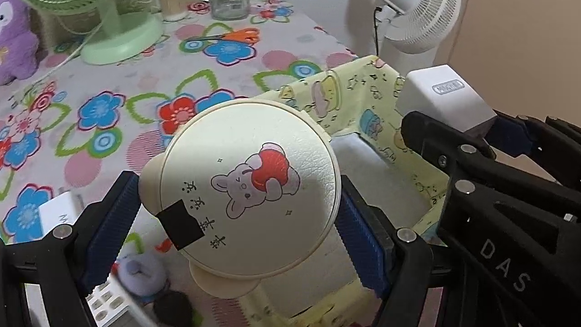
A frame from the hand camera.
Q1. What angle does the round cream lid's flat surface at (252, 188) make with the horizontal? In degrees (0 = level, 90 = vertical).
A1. 24°

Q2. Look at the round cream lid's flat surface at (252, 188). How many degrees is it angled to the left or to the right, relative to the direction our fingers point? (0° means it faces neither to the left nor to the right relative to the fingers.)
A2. To the left by 14°

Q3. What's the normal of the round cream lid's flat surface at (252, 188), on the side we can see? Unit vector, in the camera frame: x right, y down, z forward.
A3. [0.02, -0.19, -0.98]

